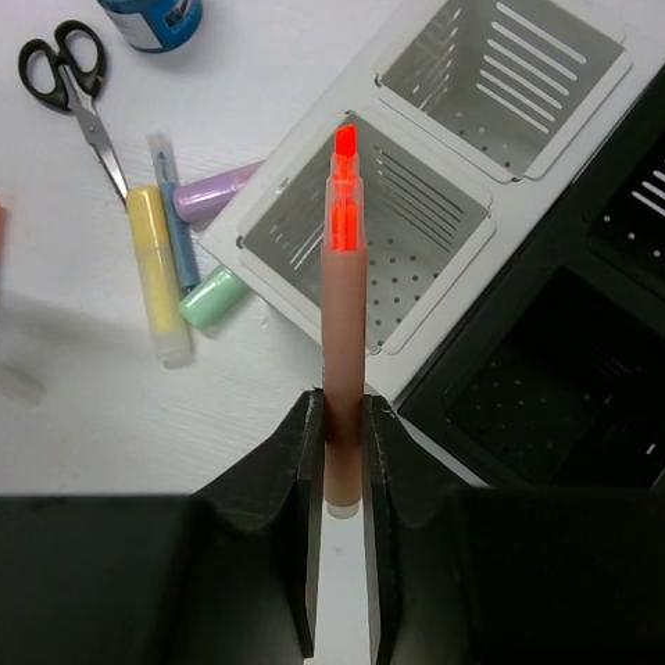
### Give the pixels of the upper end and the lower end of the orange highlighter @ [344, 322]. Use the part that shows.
[346, 125] and [342, 517]

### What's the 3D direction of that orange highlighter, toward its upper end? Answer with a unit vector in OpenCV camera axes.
(0.00, -0.93, -0.36)

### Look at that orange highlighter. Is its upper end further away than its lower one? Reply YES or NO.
NO

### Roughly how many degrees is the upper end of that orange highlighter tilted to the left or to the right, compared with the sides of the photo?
1° right

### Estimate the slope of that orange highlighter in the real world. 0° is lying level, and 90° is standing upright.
29°

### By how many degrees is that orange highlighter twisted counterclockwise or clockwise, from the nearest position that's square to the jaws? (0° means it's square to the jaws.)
1° CW

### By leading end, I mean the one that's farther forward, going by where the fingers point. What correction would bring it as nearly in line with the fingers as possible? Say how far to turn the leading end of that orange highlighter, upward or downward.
turn it 62° down

